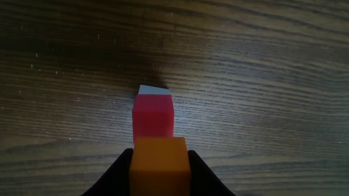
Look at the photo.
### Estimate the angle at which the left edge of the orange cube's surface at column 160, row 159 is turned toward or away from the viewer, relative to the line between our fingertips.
Toward the viewer by 1 degree

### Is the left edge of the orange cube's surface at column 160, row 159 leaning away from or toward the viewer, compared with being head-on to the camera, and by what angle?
Toward the viewer by 1 degree

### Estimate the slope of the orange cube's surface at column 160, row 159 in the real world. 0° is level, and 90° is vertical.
87 degrees

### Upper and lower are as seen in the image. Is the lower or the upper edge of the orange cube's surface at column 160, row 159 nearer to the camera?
The lower edge

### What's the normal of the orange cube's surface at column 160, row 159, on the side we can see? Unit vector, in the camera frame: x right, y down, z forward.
(0.03, -0.92, -0.40)

